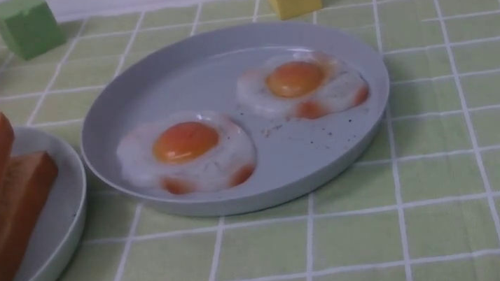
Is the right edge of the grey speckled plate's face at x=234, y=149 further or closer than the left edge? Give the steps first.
Normal (right, down, forward): x=-0.17, y=-0.76, z=-0.63
Result: closer
